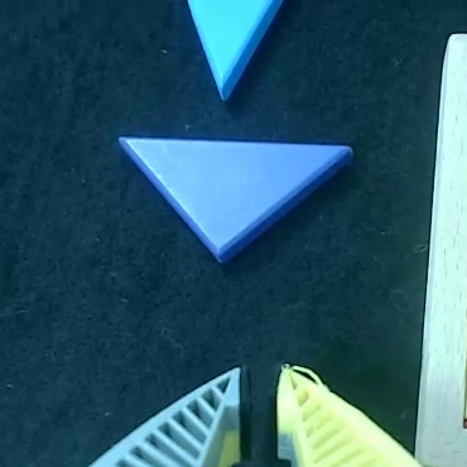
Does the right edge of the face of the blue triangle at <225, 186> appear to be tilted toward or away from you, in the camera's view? toward
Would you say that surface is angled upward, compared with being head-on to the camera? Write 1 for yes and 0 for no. 1
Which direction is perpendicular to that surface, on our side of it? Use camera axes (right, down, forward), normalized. [-0.16, -0.34, -0.93]
